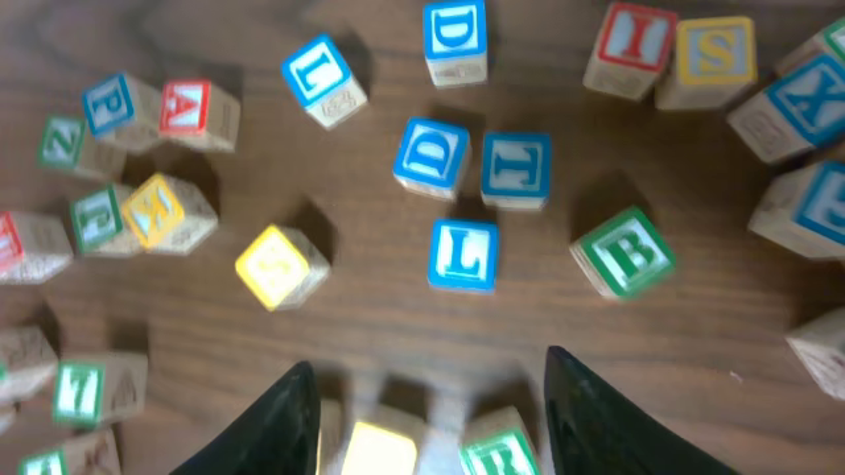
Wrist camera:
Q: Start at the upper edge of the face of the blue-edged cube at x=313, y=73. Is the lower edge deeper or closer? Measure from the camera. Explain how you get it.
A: Normal (right, down, forward): [-0.17, -0.10, -0.98]
Result: closer
